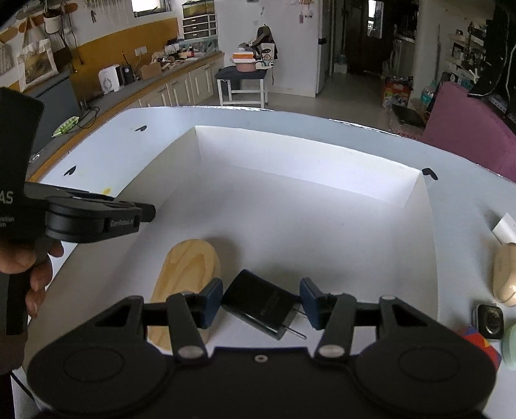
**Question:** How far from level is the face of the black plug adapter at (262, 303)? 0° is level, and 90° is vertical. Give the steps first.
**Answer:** Normal (right, down, forward): [-0.06, -0.70, -0.71]
Up: [-0.06, -0.69, -0.72]
Result: 1°

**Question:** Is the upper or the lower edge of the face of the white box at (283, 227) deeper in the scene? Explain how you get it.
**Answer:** Normal (right, down, forward): [-0.06, -0.69, -0.72]
Result: the upper edge

